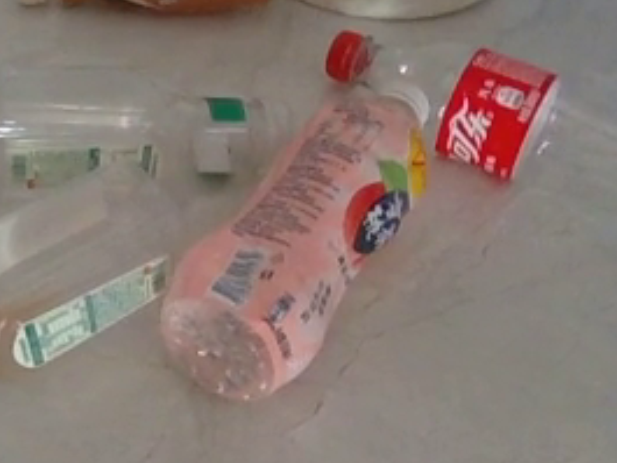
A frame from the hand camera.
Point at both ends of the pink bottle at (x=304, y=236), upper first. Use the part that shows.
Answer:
(x=411, y=84) and (x=199, y=385)
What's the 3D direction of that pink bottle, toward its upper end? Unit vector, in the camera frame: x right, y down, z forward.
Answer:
(0.45, -0.64, 0.63)
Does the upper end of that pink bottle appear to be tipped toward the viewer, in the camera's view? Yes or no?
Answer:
no
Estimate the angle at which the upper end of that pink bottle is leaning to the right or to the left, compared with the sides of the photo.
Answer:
to the right by 35°
